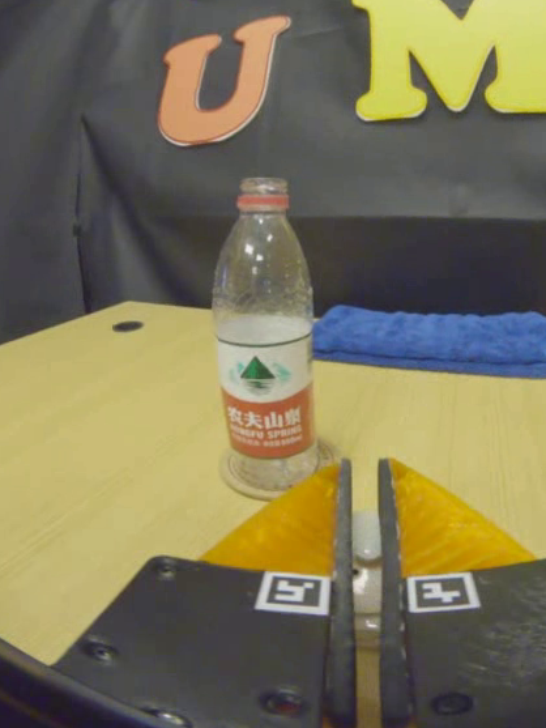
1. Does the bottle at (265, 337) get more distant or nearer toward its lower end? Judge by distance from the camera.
More distant.
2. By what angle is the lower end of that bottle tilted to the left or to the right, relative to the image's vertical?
Right by 2 degrees.
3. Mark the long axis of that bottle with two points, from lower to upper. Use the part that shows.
(276, 494) and (265, 178)
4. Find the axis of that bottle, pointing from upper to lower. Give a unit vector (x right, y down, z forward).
x=0.03, y=0.97, z=0.25
